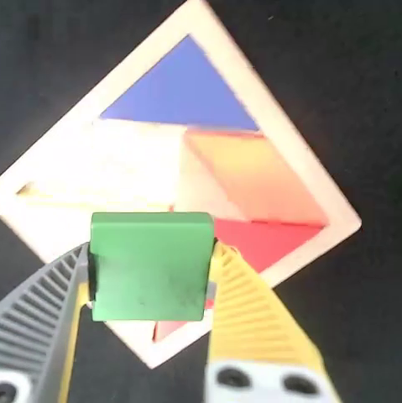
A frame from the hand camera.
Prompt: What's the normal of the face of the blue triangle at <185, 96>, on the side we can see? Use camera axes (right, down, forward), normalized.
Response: x=0.12, y=0.34, z=-0.93

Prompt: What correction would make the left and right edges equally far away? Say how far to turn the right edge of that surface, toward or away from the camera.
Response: turn it 5 degrees toward the camera

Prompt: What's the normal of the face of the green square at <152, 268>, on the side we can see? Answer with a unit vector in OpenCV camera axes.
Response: x=0.15, y=0.29, z=-0.94

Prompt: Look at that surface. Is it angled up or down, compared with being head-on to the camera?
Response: down

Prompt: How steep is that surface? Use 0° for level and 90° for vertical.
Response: 2 degrees

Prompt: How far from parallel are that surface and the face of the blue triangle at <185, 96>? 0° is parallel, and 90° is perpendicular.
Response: 3 degrees

